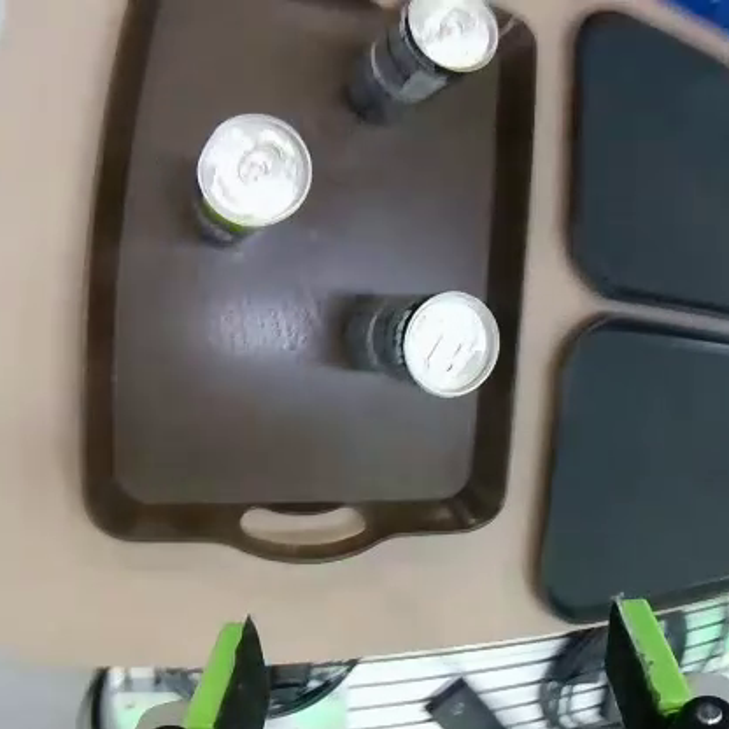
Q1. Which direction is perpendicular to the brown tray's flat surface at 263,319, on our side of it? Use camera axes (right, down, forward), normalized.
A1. (0.28, 0.08, -0.96)

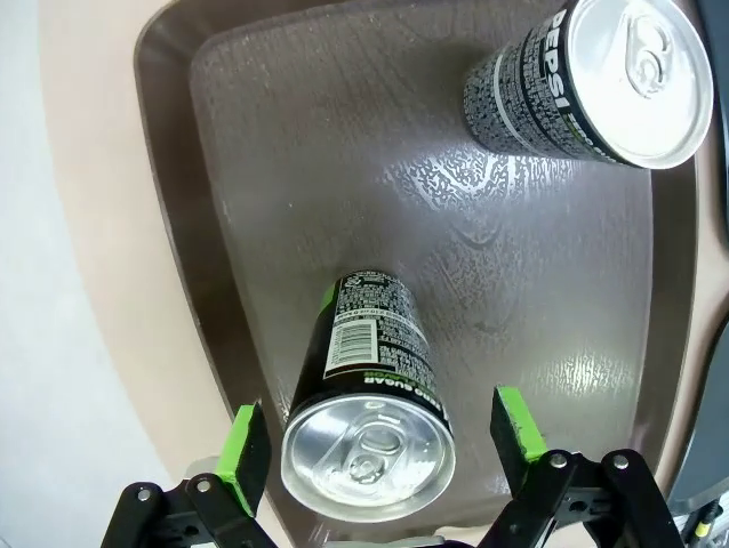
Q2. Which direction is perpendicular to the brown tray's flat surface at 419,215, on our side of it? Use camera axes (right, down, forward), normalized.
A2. (-0.01, 0.30, -0.95)

